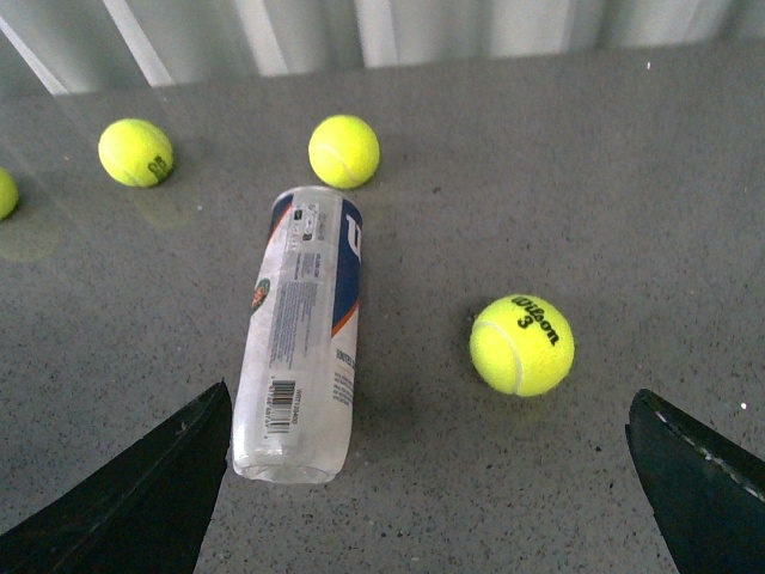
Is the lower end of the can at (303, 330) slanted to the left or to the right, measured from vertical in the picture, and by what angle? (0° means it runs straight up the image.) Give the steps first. Ends: lower (285, 482); upper (320, 186)
Result: 7° left
